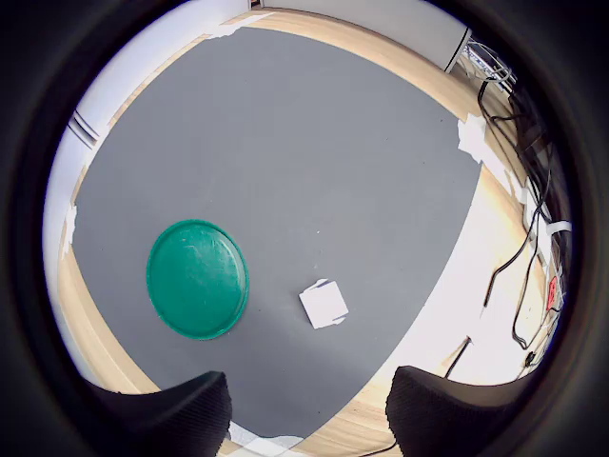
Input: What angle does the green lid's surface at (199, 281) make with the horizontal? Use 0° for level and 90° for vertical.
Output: 1 deg
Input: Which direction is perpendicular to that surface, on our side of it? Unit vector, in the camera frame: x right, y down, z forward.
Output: [-0.02, -0.19, -0.98]
